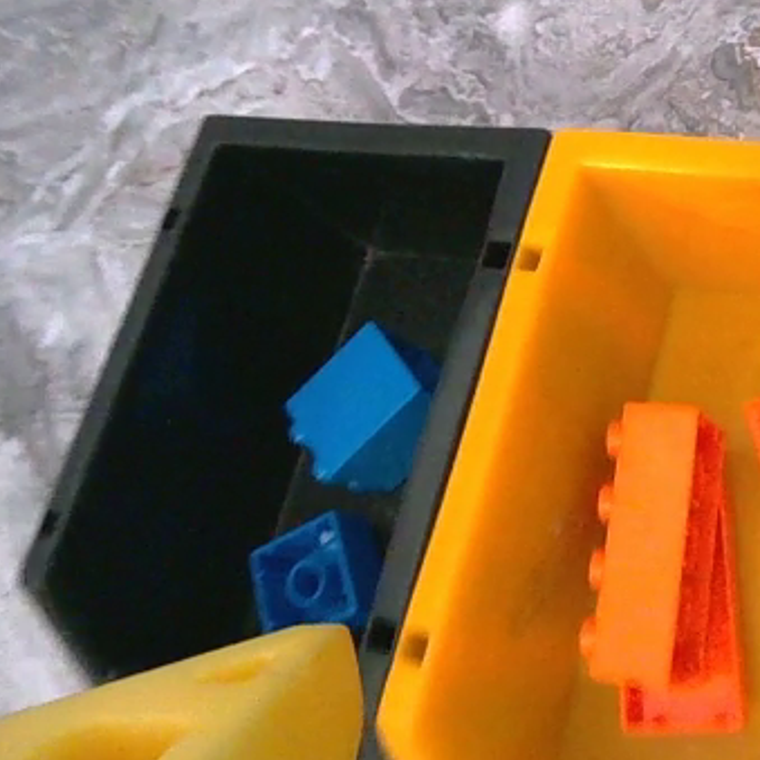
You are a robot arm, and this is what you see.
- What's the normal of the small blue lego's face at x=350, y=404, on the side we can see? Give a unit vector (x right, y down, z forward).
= (-0.56, -0.25, -0.79)
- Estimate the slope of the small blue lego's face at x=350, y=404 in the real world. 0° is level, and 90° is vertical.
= 2 deg
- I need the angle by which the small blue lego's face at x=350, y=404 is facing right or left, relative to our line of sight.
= 37 deg left
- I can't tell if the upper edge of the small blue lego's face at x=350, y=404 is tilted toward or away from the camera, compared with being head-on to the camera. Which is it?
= away
